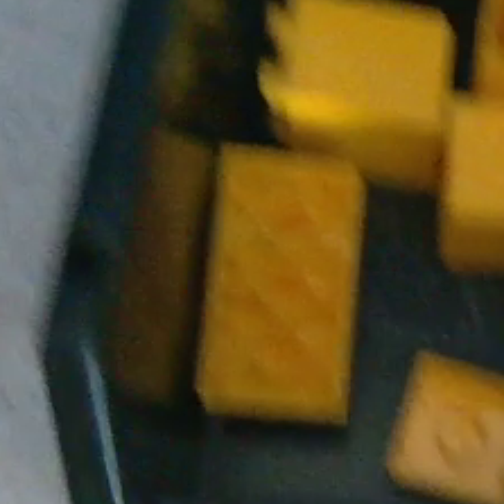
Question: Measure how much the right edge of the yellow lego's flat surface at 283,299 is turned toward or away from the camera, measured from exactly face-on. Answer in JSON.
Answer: {"direction": "toward", "degrees": 2}

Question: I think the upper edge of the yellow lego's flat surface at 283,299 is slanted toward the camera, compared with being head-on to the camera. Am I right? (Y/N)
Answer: N

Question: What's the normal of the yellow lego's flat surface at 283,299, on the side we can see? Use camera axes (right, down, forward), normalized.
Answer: x=-0.06, y=-0.39, z=-0.92

